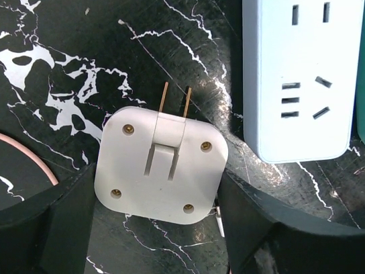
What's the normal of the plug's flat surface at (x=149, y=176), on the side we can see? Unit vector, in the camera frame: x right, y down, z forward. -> [0.07, 0.29, -0.95]
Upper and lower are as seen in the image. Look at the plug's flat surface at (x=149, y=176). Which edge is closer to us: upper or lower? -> upper
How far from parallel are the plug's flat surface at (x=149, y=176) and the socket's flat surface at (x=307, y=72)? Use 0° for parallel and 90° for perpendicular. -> 2 degrees
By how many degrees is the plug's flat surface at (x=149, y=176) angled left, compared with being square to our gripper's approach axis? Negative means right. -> 0
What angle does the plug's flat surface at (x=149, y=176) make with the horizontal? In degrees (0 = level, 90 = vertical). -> 2 degrees
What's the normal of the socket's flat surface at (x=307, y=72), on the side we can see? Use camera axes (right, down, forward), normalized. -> [0.06, 0.26, -0.96]
